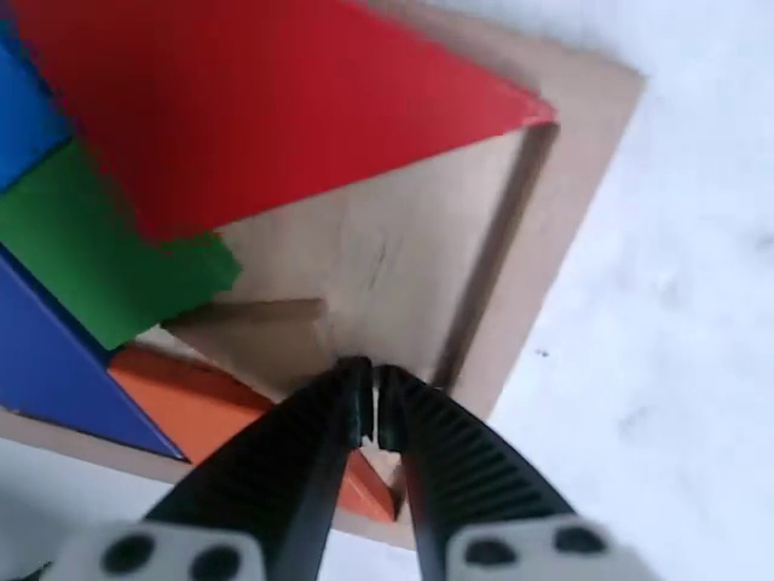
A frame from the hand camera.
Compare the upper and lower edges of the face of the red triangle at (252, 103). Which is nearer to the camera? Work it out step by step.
Normal (right, down, forward): x=-0.14, y=0.50, z=-0.85
Result: the upper edge
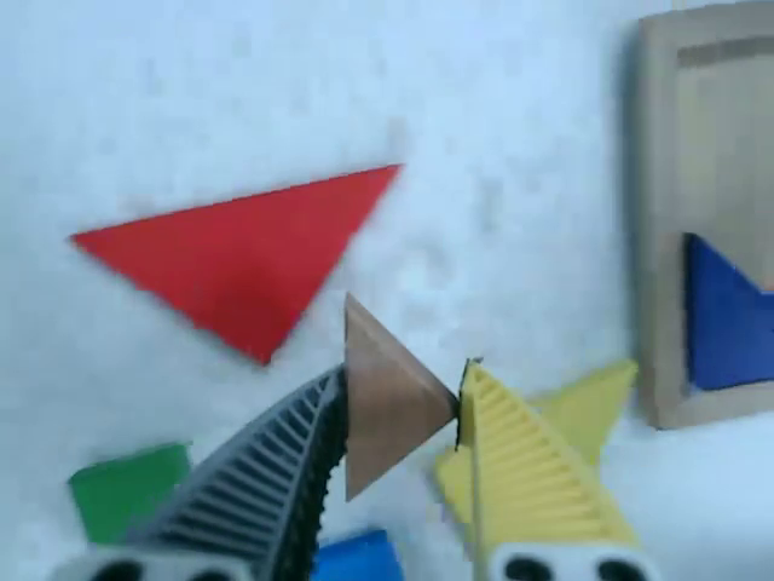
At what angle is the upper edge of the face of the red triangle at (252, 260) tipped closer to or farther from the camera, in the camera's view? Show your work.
Normal (right, down, forward): x=-0.07, y=0.15, z=-0.99
Result: 6° closer to the camera
